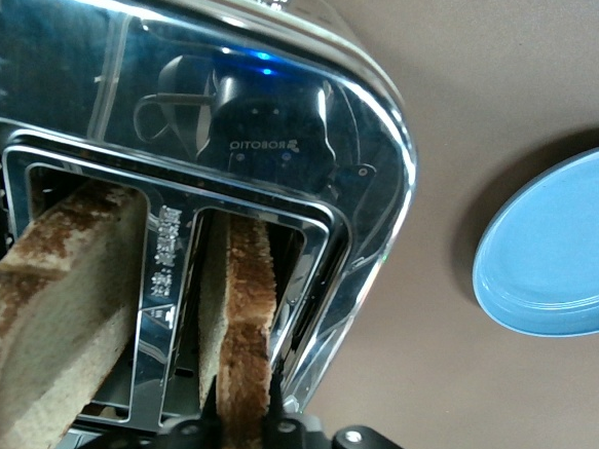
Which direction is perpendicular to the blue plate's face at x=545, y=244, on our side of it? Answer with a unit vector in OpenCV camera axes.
x=0.04, y=0.55, z=-0.83

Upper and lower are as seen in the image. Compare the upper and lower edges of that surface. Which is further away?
the lower edge

